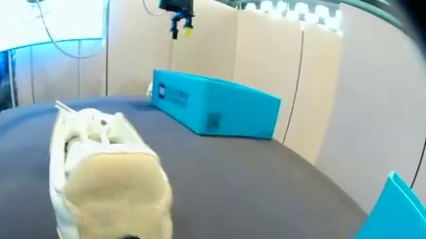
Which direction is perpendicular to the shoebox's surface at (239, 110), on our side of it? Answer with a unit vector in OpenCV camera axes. (0.56, 0.29, -0.78)
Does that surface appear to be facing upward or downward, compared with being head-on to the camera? down
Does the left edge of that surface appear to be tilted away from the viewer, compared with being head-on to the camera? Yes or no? no
